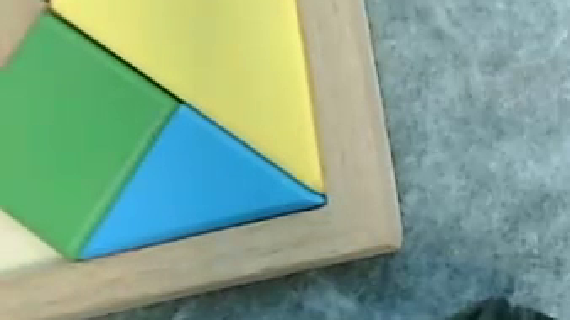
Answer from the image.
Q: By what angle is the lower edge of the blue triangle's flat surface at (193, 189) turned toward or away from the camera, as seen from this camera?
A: 7 degrees toward the camera
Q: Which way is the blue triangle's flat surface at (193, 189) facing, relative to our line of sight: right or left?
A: Left
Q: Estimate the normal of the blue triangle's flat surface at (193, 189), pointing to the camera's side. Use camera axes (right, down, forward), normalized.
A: (-0.45, -0.13, -0.88)
